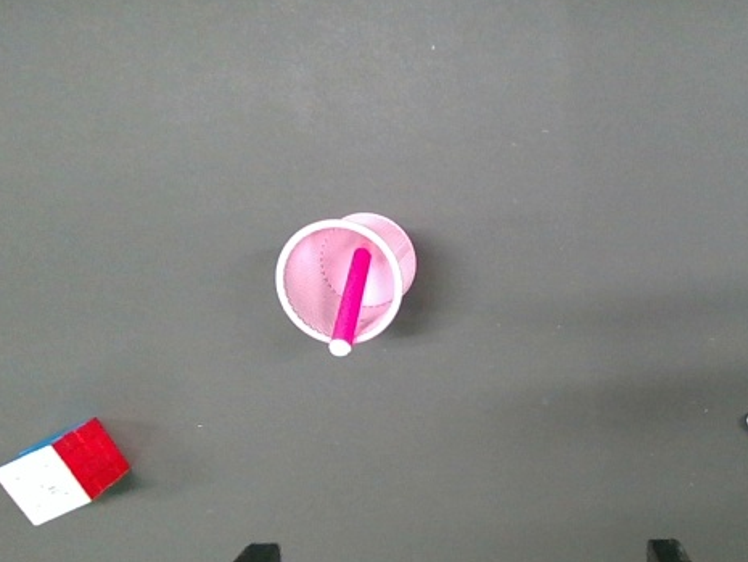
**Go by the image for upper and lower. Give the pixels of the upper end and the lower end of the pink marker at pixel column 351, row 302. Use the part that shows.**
column 364, row 248 and column 338, row 356

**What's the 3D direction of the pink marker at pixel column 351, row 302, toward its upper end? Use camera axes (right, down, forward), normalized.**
x=0.16, y=-0.71, z=0.69

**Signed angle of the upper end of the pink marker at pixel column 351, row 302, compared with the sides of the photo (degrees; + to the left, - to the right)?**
-14

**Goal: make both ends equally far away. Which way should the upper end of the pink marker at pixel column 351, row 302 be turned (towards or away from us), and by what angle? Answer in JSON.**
{"turn": "towards", "degrees": 41}

